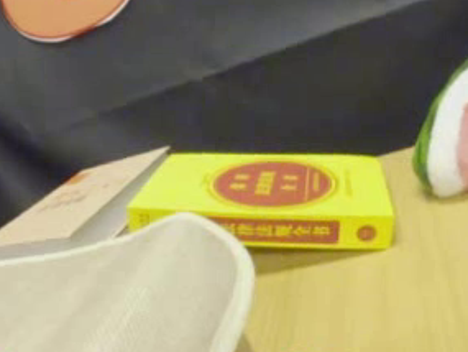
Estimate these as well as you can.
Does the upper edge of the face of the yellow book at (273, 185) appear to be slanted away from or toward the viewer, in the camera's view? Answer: Away from the viewer.
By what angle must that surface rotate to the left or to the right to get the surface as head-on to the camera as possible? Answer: Turn it 2 deg to the right.
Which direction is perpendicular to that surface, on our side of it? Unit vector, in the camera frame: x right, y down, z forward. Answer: x=-0.05, y=-0.89, z=-0.45
